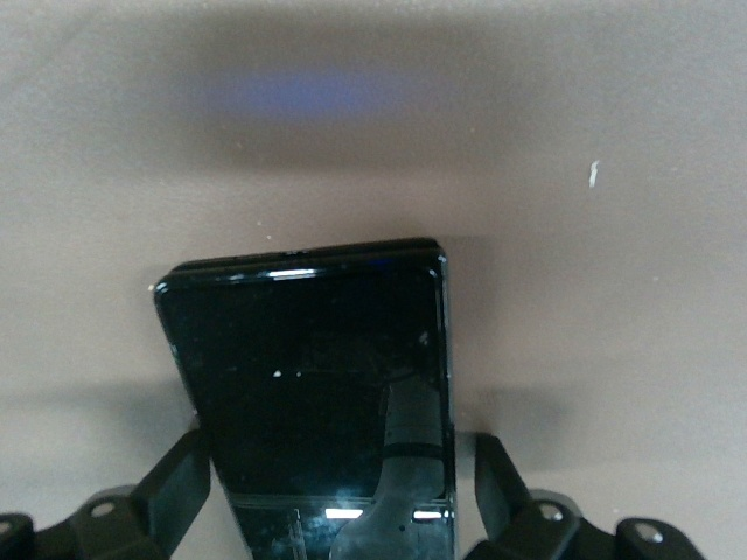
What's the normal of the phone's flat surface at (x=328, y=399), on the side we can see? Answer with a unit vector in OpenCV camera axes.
x=-0.03, y=0.43, z=-0.90
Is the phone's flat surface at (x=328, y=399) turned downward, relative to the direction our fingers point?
yes
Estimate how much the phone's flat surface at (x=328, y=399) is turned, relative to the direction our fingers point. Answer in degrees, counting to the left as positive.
2
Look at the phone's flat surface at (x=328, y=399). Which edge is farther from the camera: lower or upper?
lower
